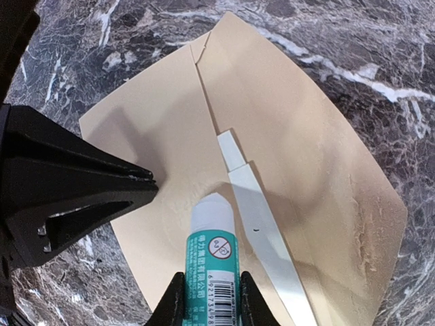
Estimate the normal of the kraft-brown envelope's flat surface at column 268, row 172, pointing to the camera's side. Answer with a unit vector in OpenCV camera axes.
[-0.25, 0.03, -0.97]

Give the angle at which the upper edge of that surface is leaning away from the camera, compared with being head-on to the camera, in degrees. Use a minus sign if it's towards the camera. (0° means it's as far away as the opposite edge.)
-4

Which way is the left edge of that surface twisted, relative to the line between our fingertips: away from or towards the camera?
Away.

